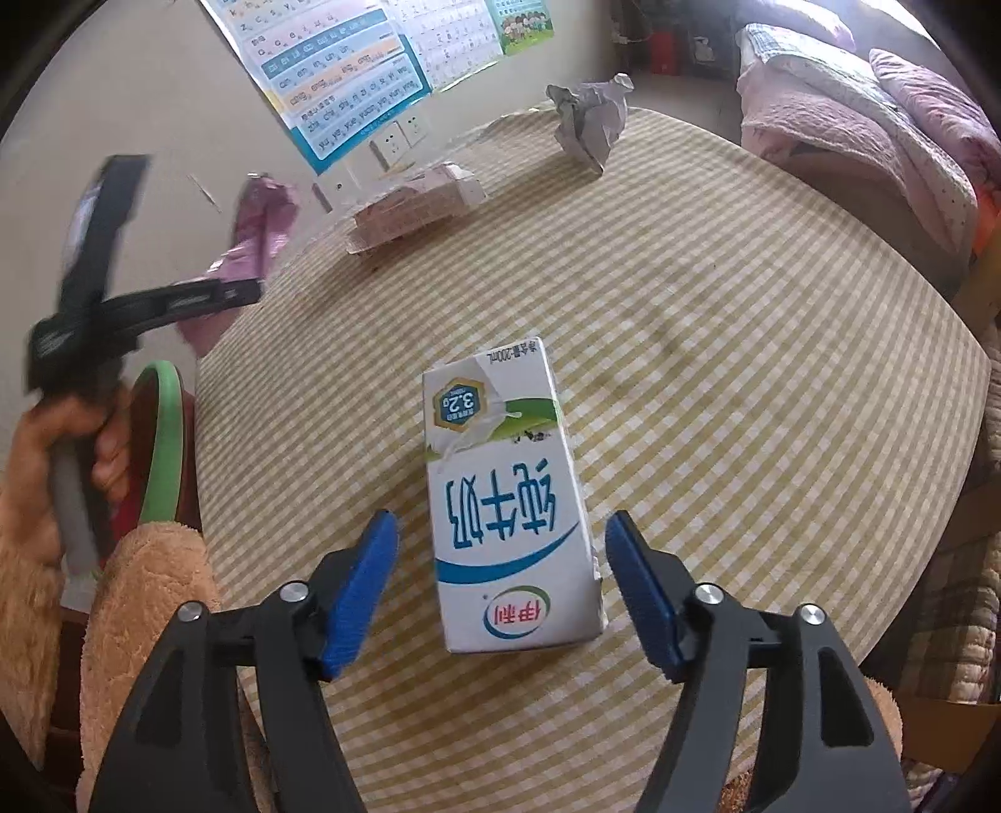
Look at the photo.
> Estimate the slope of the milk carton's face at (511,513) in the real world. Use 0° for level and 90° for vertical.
2°
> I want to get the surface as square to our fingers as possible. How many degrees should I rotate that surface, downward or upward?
turn it downward by 38°
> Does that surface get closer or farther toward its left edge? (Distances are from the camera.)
farther
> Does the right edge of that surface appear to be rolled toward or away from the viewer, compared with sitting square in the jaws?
toward the viewer
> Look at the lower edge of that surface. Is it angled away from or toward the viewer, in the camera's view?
toward the viewer
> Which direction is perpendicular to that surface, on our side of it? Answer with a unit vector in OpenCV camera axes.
(-0.30, -0.41, -0.86)
